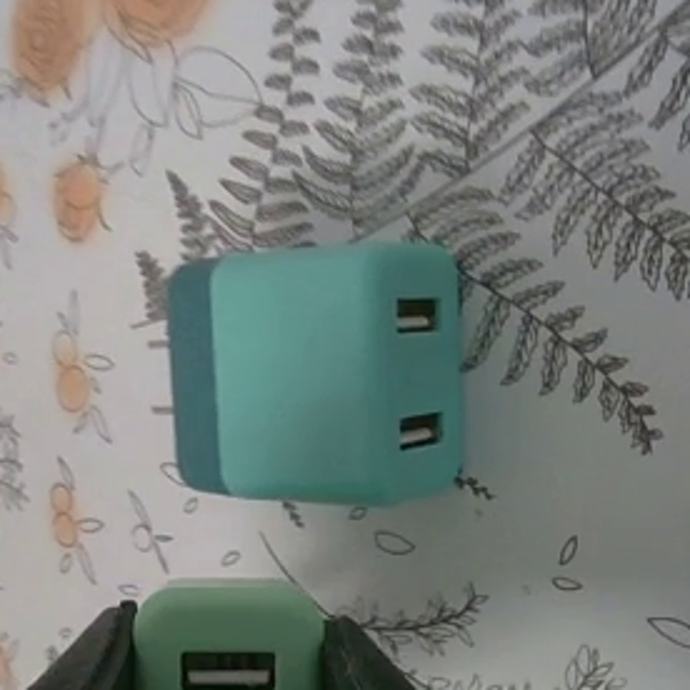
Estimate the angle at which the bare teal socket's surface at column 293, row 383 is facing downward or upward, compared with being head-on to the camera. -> down by 4°
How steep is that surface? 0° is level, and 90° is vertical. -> 5°
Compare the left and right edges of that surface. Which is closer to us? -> right
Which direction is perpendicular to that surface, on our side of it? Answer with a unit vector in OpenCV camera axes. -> x=-0.56, y=0.02, z=-0.83
